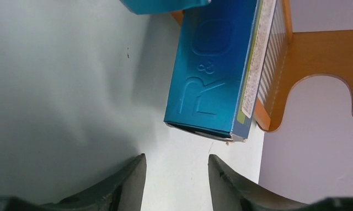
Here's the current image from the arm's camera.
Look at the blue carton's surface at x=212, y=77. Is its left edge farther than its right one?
yep
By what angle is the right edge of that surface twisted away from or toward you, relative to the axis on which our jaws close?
26° toward me
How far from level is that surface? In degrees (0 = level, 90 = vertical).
84°
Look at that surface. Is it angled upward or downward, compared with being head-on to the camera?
upward
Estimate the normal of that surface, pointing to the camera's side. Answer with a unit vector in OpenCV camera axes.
(-0.44, -0.19, -0.88)
